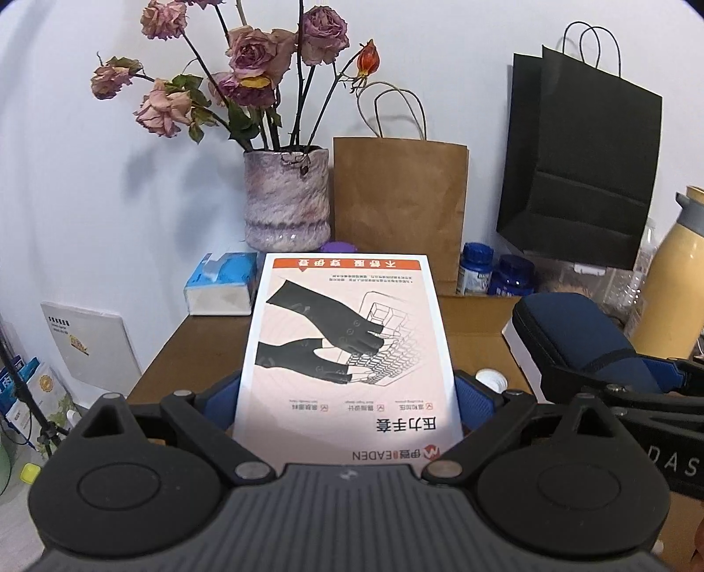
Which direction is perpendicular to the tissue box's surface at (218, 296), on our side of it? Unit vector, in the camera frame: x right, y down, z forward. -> [0.15, 0.43, -0.89]
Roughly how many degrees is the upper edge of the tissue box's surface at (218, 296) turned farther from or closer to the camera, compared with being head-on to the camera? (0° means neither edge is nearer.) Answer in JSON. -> {"direction": "closer", "degrees": 28}
